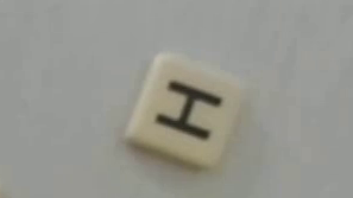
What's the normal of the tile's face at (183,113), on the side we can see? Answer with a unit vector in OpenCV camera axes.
[0.38, -0.16, -0.91]

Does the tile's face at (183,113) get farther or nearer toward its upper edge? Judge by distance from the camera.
farther

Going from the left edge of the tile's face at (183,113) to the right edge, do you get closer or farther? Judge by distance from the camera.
farther

